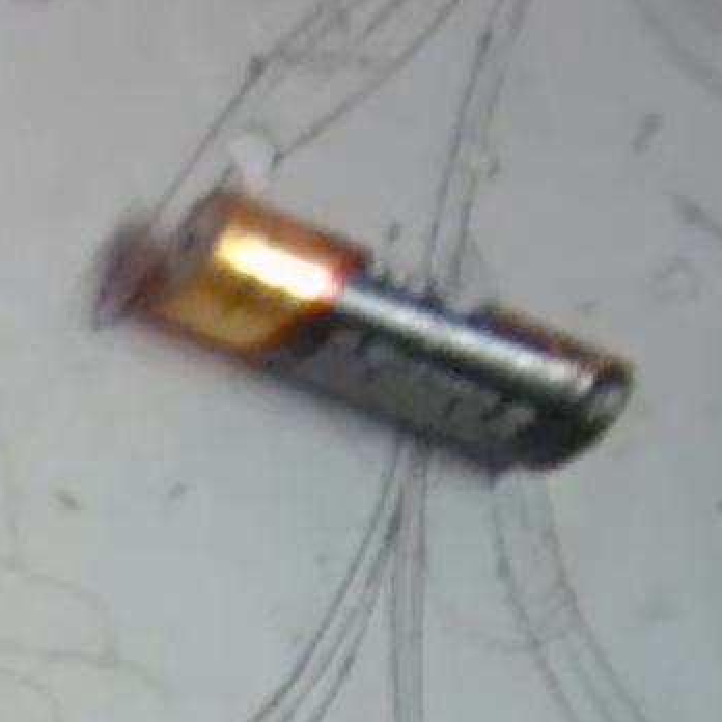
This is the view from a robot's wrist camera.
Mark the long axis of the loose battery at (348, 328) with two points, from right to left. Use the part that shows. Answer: (604, 437) and (118, 230)
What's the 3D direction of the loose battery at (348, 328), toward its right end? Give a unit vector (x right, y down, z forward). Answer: [0.78, 0.46, 0.42]
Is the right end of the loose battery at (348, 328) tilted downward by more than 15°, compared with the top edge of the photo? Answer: Yes
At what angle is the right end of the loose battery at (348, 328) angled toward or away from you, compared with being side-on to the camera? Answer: Away by 25°
